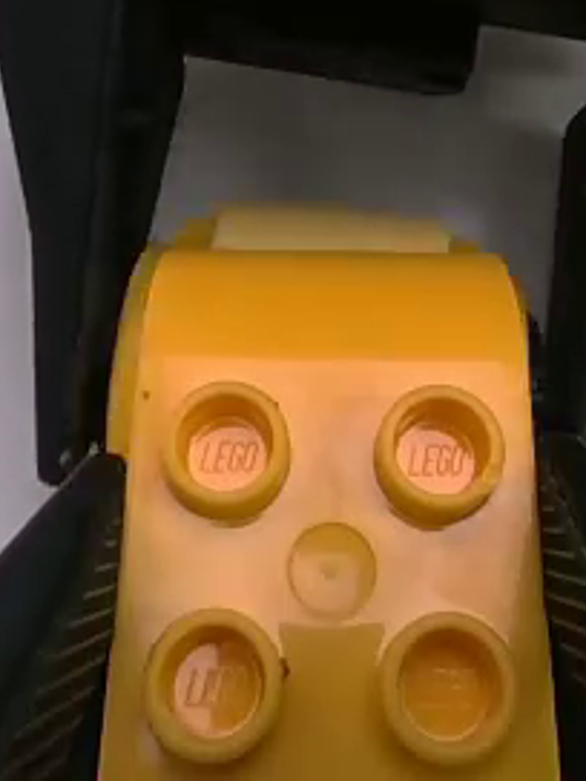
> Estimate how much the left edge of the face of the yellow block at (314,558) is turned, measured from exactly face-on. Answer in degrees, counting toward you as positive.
1
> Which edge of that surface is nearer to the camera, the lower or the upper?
The lower edge
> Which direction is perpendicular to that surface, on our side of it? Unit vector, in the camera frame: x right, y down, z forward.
x=-0.01, y=-0.27, z=-0.96
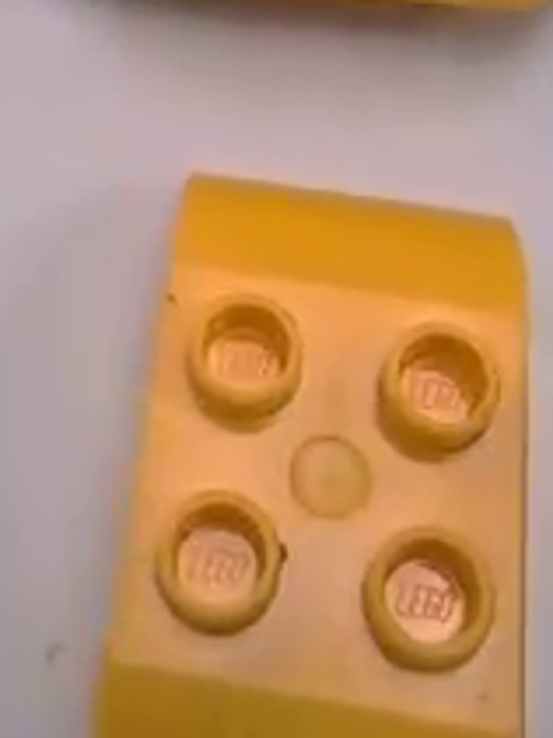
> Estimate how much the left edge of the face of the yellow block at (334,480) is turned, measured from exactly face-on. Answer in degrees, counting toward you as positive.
7
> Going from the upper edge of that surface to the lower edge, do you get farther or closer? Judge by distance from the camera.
Closer
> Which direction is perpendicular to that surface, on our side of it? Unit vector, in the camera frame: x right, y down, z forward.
x=0.09, y=-0.31, z=-0.95
